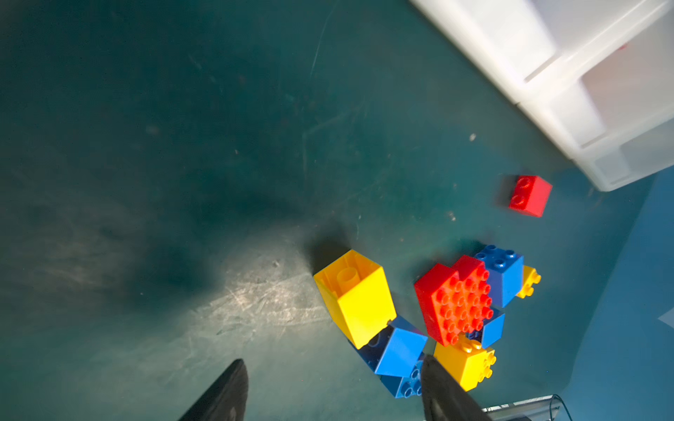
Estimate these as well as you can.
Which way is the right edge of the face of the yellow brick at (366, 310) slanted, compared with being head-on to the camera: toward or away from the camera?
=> away
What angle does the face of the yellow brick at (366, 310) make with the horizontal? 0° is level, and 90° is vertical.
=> 2°
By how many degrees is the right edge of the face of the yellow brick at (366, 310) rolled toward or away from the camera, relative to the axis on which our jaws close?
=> 27° away
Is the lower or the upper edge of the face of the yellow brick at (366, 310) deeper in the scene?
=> lower
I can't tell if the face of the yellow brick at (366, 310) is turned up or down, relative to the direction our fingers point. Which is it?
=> up
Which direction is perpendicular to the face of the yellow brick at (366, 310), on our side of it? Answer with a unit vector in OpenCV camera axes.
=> [0.48, 0.18, -0.86]
